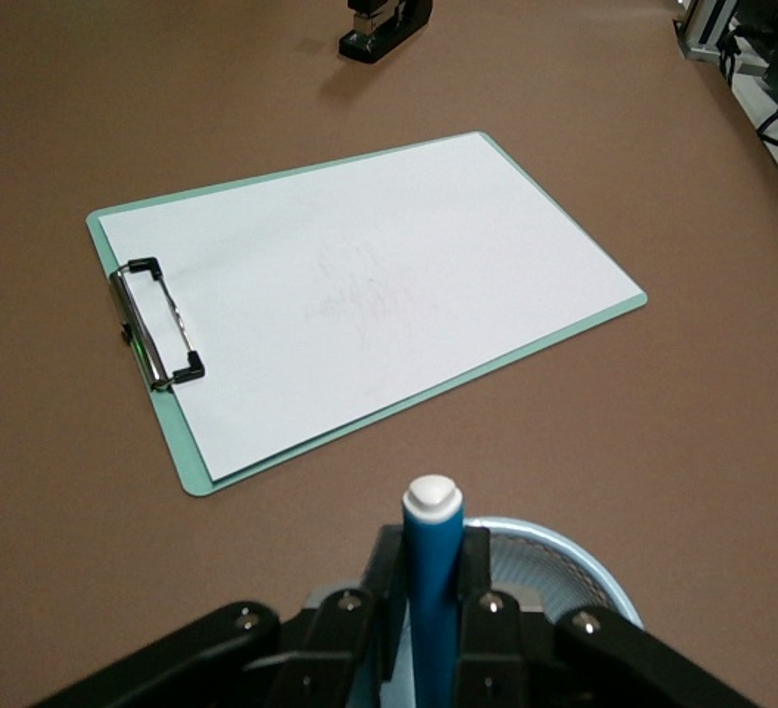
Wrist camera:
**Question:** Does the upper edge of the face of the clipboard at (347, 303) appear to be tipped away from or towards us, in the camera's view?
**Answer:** Away

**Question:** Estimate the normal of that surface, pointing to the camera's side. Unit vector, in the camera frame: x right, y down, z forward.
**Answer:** (0.05, -0.62, -0.78)

